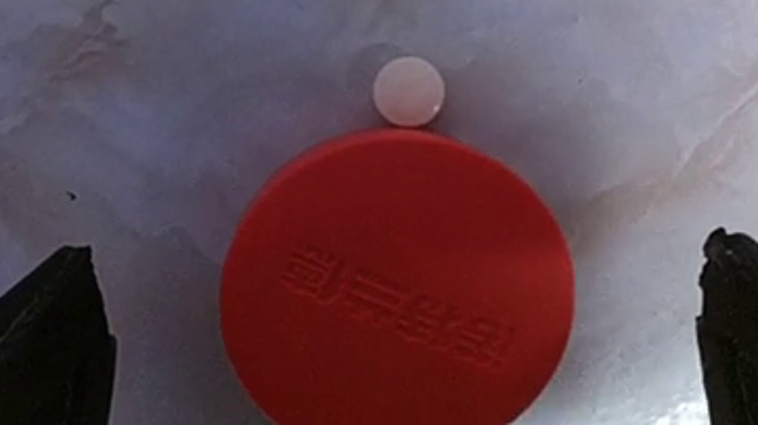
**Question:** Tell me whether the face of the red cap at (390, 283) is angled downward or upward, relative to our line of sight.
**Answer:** down

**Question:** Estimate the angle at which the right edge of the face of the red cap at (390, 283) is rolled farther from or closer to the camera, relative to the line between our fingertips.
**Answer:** 5° farther

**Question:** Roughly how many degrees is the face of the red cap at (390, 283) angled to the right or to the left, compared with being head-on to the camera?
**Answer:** 4° right

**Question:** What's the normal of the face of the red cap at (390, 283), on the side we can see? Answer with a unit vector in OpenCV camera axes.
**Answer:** (0.06, 0.16, -0.99)

